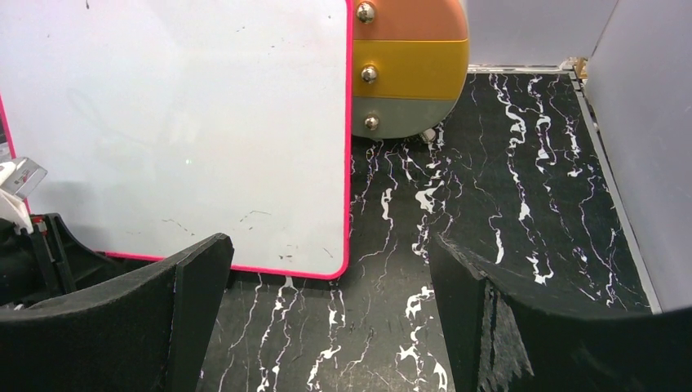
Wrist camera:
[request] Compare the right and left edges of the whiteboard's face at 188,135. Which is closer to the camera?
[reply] The right edge.
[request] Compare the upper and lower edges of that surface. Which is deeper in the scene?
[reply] The lower edge.
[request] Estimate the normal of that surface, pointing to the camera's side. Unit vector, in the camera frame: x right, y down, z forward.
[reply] x=-0.17, y=0.26, z=-0.95
